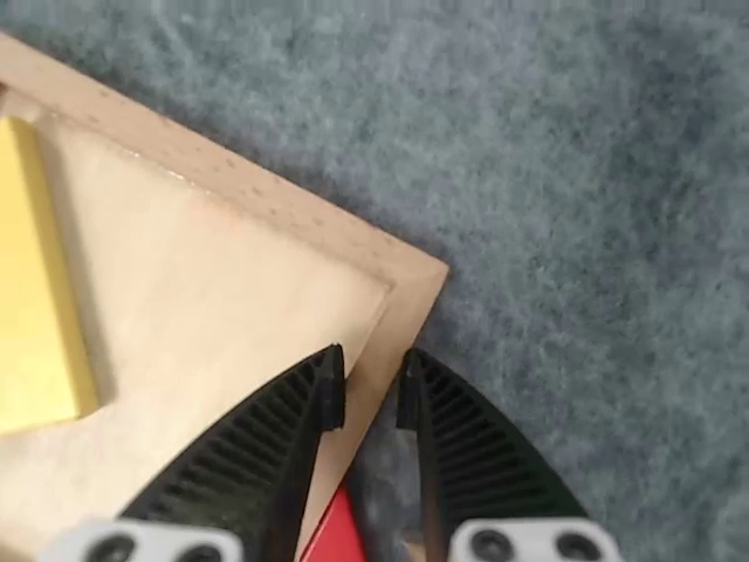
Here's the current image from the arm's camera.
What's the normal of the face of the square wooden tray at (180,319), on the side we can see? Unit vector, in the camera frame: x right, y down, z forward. x=0.03, y=0.07, z=-1.00
